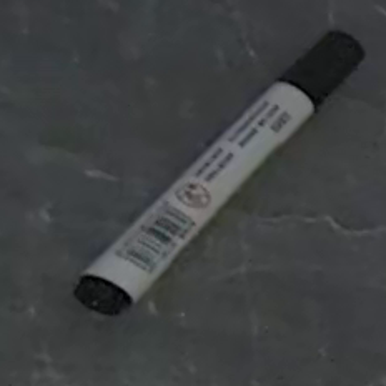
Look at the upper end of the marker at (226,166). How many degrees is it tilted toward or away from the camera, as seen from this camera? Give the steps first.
Ends: upper (351,36); lower (89,308)
Axis, lower to upper (right, down, forward): [0.53, -0.69, 0.50]
Result: away by 32 degrees

